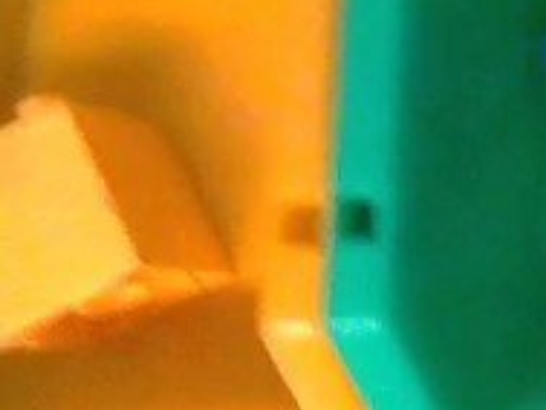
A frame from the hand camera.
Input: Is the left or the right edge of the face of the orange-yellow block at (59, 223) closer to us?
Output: Right.
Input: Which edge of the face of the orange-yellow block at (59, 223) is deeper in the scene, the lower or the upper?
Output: Upper.
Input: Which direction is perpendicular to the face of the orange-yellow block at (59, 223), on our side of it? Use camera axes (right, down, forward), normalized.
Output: (-0.44, -0.14, -0.89)
